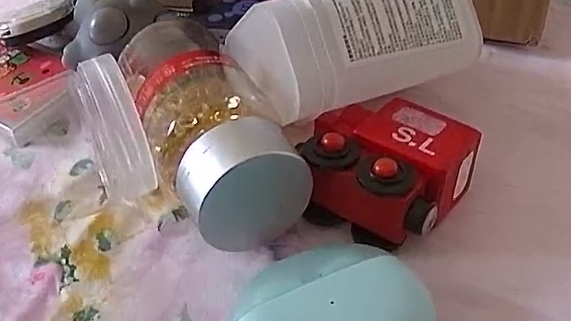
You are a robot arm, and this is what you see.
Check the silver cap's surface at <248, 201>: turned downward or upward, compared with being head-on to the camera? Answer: Down.
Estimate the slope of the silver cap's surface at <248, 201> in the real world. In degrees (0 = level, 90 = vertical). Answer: 88°.
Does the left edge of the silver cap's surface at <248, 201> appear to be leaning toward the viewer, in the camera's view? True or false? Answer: True.
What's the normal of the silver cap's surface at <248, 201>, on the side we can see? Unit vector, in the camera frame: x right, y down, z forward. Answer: (0.42, 0.57, -0.71)
